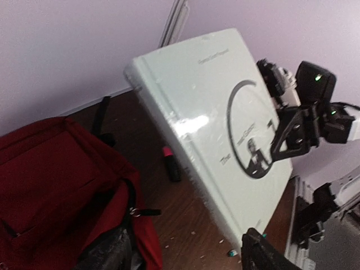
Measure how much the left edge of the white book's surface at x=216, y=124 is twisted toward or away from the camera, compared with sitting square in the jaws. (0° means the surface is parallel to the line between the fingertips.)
toward by 37°
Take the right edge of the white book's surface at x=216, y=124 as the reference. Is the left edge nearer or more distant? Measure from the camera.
nearer
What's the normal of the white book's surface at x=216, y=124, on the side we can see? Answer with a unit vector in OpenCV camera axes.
x=0.58, y=-0.10, z=-0.81
